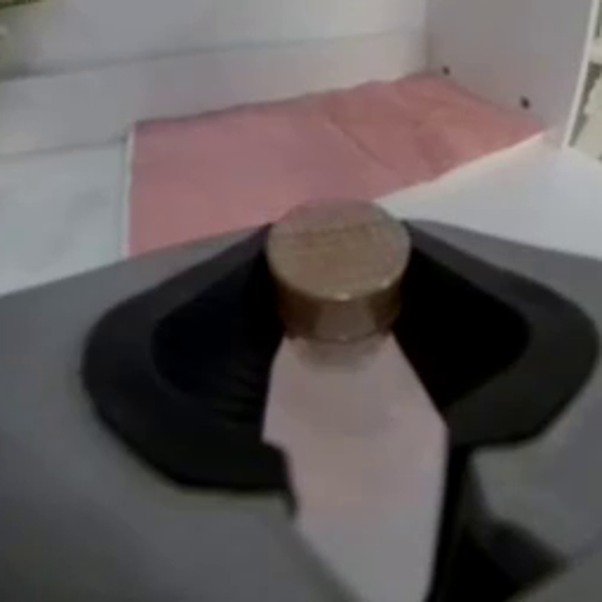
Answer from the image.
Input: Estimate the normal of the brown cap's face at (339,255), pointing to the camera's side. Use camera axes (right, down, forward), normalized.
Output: (0.01, -0.46, -0.89)
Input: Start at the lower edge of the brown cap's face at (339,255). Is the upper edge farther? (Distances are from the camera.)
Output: yes
